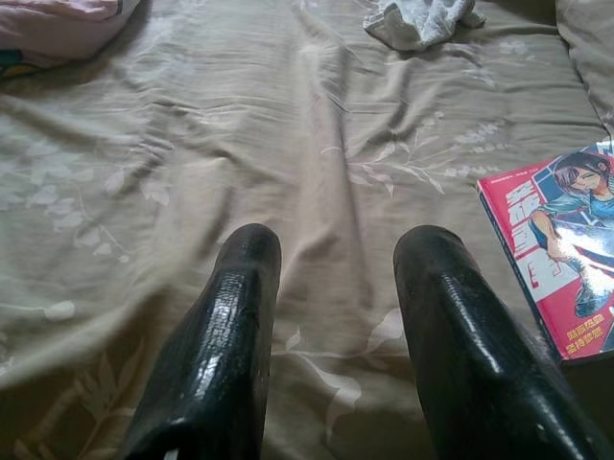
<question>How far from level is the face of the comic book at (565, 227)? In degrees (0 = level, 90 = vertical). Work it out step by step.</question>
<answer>Normal (right, down, forward): [-0.51, -0.60, -0.62]
Up: [0.04, -0.56, -0.83]
Result: 34 deg</answer>
